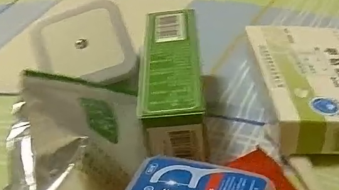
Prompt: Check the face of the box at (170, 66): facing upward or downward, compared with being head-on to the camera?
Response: Upward

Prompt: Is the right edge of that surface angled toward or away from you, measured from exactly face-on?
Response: Toward me

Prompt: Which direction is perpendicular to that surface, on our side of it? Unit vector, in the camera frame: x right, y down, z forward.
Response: x=-0.14, y=-0.80, z=-0.59

